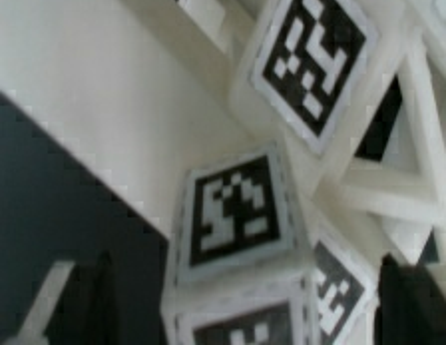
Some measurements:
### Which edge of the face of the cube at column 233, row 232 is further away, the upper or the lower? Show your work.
Normal (right, down, forward): x=-0.21, y=-0.85, z=-0.49
Result: The upper edge

